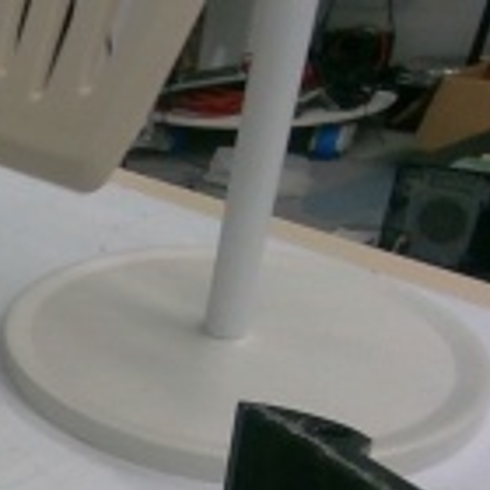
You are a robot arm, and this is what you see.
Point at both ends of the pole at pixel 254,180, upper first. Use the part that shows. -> 291,0 and 222,338
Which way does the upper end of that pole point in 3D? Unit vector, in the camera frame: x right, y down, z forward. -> [0.13, -0.92, -0.37]
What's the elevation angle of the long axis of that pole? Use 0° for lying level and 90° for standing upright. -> 89°
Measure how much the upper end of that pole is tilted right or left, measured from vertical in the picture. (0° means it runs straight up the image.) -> right by 11°
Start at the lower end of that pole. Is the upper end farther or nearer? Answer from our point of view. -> nearer
